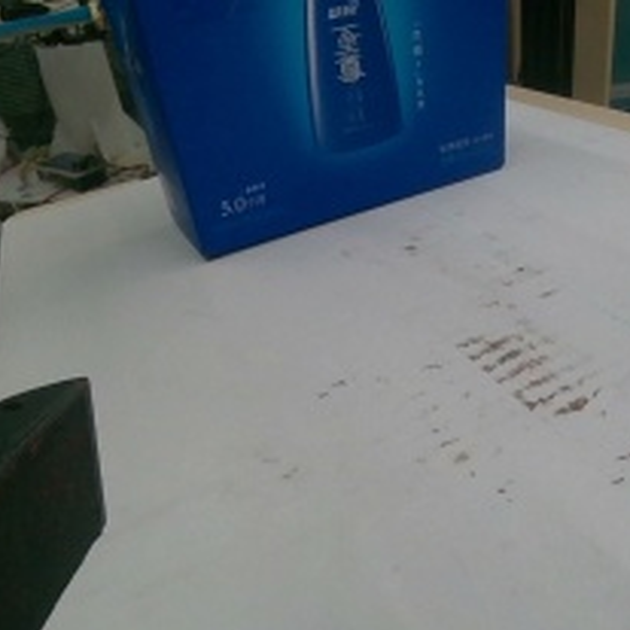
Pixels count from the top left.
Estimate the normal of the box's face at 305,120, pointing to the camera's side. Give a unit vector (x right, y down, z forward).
[0.36, 0.41, -0.84]

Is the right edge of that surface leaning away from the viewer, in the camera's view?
yes

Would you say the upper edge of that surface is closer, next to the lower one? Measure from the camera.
yes

